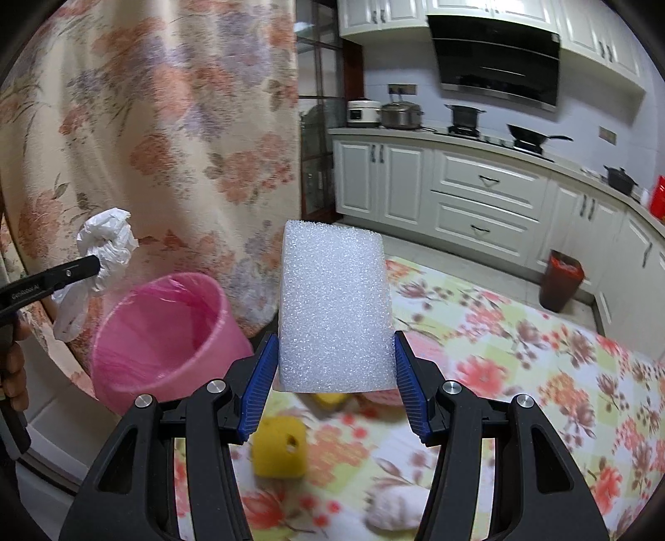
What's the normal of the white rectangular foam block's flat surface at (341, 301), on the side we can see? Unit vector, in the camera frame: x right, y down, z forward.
[0.29, -0.44, -0.85]
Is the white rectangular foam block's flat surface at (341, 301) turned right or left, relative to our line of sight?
right
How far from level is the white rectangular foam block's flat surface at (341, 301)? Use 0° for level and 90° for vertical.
35°
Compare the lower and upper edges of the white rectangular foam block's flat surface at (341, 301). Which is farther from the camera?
the upper edge
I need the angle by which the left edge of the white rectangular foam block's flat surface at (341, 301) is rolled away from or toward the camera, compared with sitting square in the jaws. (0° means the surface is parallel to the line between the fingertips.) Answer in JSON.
{"direction": "toward", "degrees": 17}
